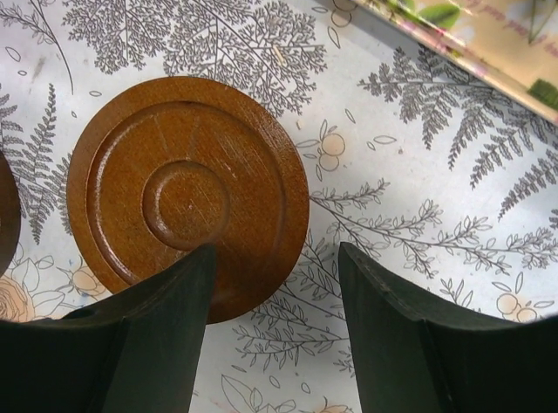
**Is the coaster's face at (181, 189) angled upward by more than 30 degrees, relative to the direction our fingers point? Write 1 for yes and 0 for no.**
1

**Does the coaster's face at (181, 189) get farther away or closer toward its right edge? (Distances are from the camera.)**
closer

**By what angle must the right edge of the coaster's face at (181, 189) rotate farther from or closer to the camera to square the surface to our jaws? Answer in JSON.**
{"turn": "farther", "degrees": 4}

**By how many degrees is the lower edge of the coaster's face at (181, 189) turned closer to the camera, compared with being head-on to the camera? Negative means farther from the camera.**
-6

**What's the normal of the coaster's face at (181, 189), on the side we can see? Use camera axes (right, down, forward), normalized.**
x=-0.08, y=0.15, z=-0.99

